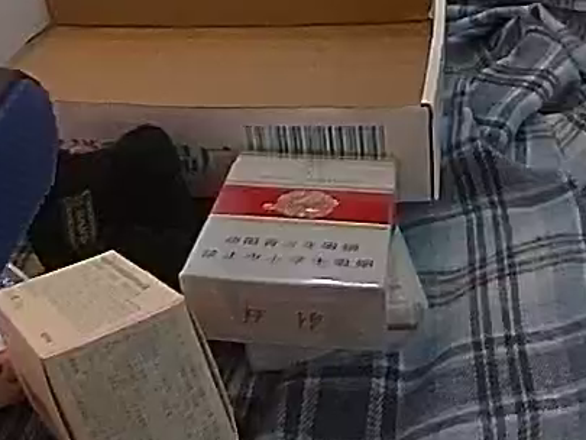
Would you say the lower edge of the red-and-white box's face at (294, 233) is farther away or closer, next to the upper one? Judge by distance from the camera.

closer

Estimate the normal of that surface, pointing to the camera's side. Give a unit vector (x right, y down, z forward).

x=-0.03, y=-0.88, z=-0.48

